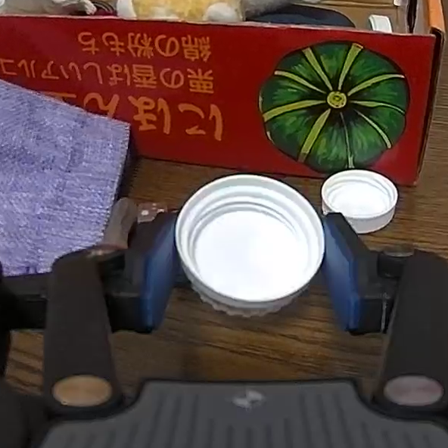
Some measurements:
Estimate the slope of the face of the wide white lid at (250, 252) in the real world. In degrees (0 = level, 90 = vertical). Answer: 13 degrees
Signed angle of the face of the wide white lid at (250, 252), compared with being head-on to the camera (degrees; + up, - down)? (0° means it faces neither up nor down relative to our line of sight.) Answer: 32
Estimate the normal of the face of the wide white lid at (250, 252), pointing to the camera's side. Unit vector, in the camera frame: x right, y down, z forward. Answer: (-0.01, -0.58, -0.82)
